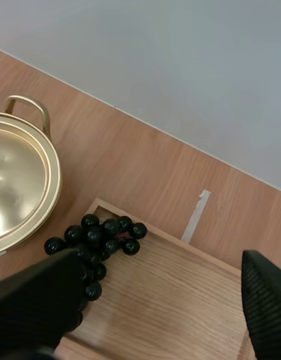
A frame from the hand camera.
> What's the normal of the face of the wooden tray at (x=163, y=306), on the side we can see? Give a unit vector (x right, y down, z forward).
(0.05, -0.39, -0.92)
